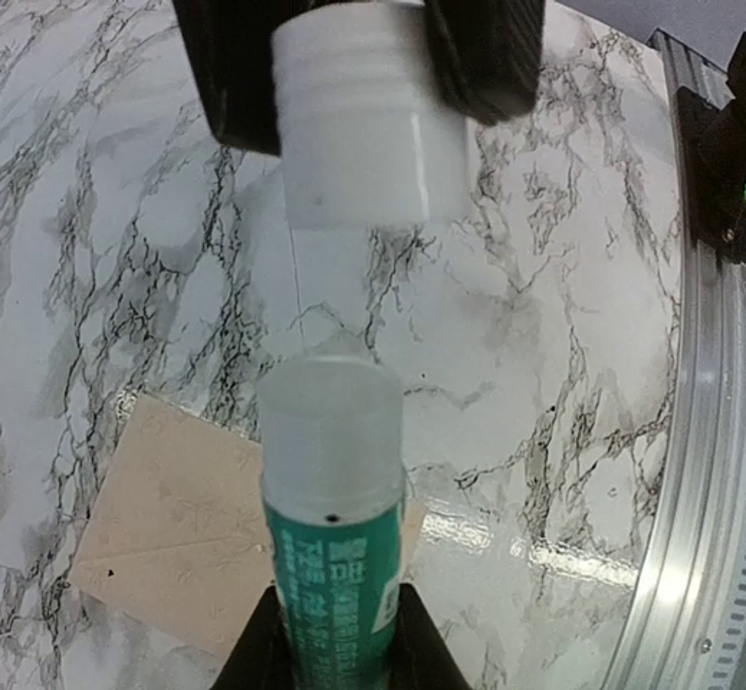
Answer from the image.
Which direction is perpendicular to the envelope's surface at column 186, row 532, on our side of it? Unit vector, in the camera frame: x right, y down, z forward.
[0.12, -0.30, -0.95]
